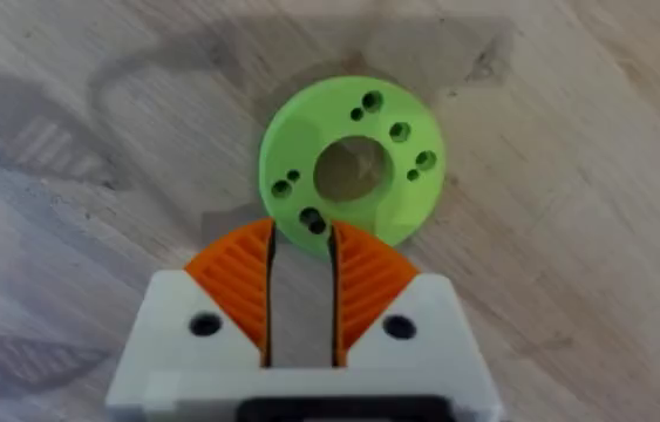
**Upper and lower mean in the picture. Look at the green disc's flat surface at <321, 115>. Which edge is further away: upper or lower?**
Lower

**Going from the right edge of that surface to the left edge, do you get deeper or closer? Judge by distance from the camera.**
Closer

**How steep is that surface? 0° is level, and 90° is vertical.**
3°

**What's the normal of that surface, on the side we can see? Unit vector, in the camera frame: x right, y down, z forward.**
[0.17, 0.37, -0.91]

